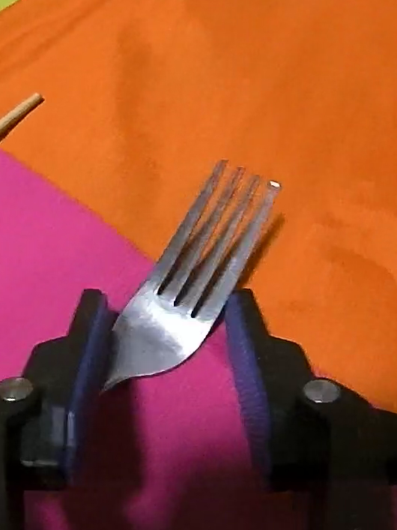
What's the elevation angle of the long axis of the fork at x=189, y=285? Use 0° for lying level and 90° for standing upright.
1 degree
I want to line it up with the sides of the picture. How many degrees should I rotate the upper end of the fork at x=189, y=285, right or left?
turn it left by 32 degrees
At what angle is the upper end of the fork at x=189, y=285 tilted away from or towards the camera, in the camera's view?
away from the camera by 16 degrees
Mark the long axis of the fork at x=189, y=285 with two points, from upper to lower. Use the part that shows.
x=259, y=171 and x=116, y=396
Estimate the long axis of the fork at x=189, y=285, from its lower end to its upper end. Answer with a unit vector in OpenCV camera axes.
[0.51, -0.81, 0.31]
